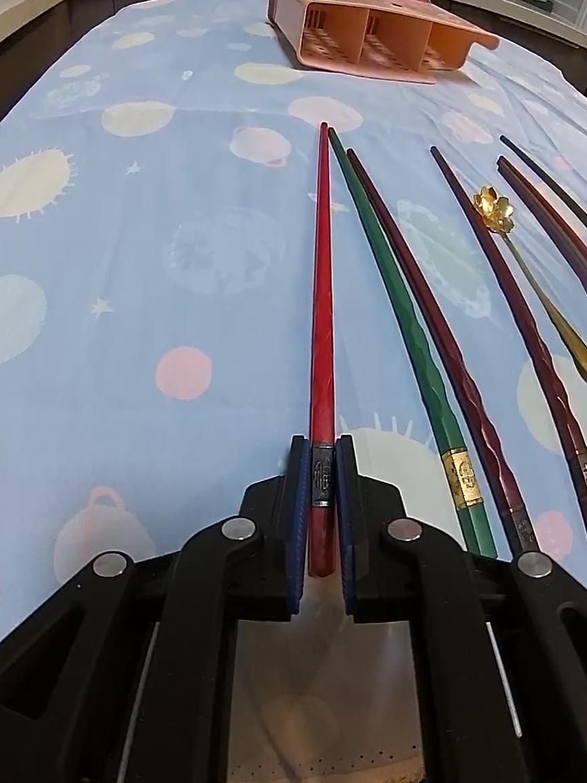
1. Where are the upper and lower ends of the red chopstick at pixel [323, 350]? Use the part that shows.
[323, 123] and [322, 576]
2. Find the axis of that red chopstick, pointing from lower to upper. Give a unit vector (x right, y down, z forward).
(0.04, -0.89, 0.46)
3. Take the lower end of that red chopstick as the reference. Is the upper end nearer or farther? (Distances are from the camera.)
farther
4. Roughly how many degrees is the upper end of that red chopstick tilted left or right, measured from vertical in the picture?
0 deg
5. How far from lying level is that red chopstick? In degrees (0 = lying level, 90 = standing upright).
1 deg
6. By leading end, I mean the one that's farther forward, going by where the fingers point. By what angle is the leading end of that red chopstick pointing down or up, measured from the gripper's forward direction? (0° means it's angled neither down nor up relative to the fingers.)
up by 40 deg
